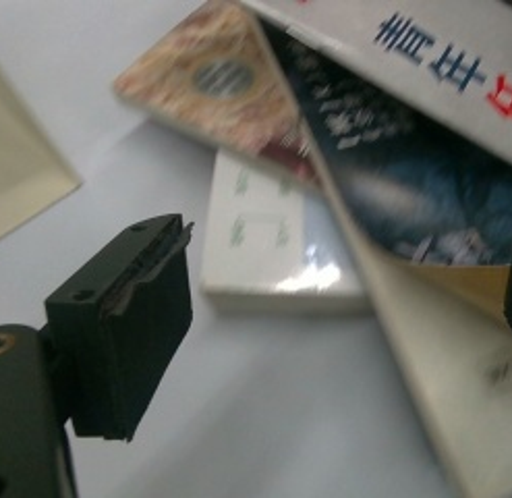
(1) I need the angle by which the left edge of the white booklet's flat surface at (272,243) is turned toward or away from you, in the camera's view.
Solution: 1° away
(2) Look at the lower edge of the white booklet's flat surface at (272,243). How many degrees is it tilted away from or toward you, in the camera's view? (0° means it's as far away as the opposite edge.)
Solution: 30° toward
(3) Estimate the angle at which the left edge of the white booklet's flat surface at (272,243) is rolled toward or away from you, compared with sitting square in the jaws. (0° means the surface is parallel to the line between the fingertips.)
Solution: 4° toward
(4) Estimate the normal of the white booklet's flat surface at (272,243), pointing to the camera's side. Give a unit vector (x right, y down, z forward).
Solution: (-0.05, -0.49, -0.87)
